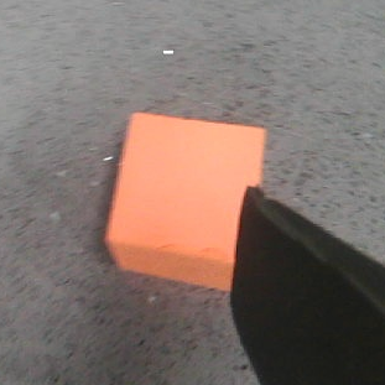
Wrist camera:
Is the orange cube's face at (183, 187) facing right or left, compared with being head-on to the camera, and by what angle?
2 degrees left
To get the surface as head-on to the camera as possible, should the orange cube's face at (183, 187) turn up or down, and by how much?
turn it 19 degrees down
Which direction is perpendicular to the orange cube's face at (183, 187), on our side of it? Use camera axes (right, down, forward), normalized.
(-0.02, -0.32, -0.95)
